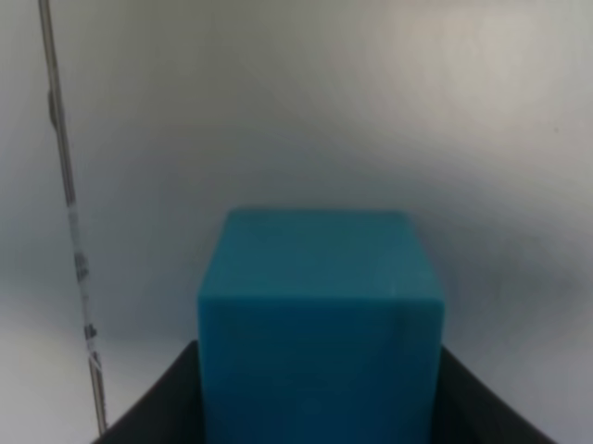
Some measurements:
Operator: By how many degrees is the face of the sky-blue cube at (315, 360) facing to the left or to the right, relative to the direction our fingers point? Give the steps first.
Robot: Normal (right, down, forward): [0.01, 0.28, -0.96]
Fingers: [0.00, -0.39, 0.92]
Result: 1° right.
